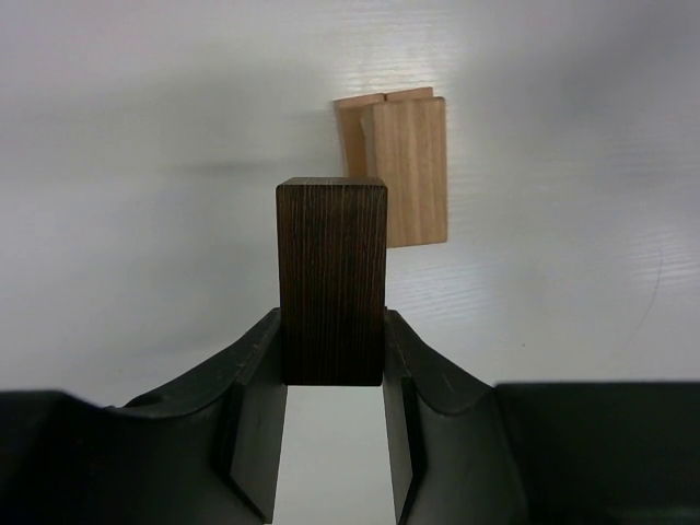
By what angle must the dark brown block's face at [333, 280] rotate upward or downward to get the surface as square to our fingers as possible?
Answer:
Turn it downward by 33 degrees.
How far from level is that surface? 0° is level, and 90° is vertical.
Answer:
5 degrees.
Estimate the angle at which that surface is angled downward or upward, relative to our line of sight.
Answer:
Downward by 20 degrees.
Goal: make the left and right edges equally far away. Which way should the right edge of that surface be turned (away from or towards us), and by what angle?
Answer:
Turn it away from us by 2 degrees.
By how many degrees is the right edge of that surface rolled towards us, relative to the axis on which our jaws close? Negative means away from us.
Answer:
0
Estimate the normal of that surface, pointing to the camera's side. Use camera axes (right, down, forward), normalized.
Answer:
x=0.00, y=0.29, z=-0.96
